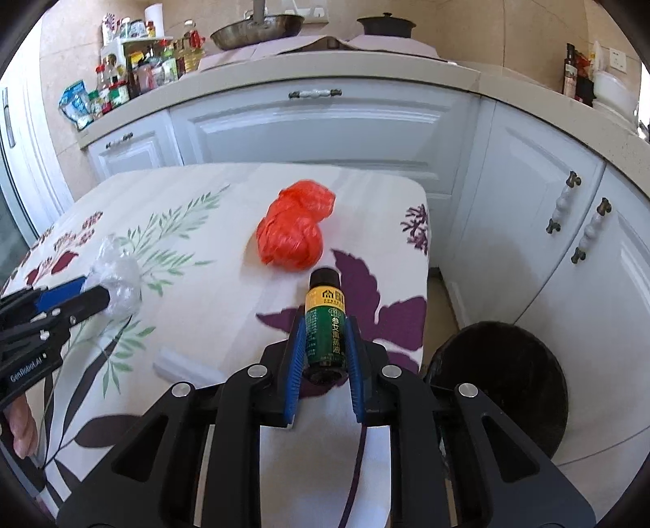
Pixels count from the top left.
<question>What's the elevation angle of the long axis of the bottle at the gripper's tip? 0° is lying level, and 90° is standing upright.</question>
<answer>2°</answer>
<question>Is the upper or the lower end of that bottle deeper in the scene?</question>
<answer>The upper end</answer>
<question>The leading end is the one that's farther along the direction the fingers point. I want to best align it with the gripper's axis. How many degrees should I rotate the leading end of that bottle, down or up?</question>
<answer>Turn it 27° down</answer>
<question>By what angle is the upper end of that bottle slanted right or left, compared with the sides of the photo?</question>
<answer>1° left</answer>
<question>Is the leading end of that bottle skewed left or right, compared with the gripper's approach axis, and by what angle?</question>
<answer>1° left</answer>
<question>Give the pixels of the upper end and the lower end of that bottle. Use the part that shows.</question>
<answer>(324, 267) and (326, 384)</answer>
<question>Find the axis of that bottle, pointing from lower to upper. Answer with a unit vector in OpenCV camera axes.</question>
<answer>(-0.02, -0.67, 0.74)</answer>
